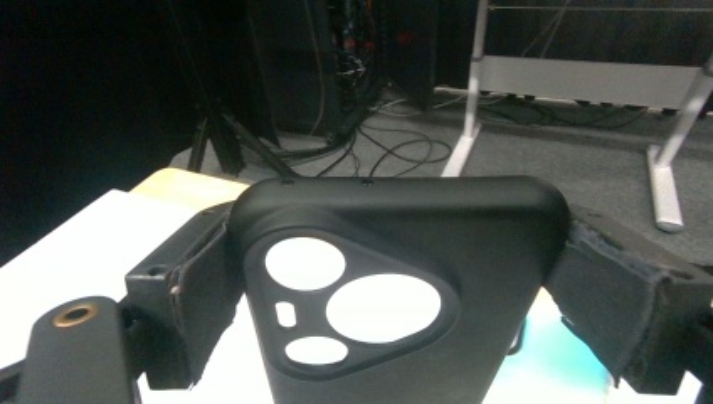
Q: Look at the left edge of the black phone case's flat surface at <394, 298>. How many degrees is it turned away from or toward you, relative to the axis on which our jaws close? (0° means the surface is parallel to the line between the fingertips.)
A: Toward by 2 degrees.
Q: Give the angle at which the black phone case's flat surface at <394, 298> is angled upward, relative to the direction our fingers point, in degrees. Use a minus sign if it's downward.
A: -12
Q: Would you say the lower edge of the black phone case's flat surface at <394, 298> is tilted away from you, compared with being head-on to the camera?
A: Yes.
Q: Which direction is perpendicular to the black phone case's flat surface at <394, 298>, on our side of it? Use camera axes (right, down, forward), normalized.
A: [0.03, 0.50, -0.87]
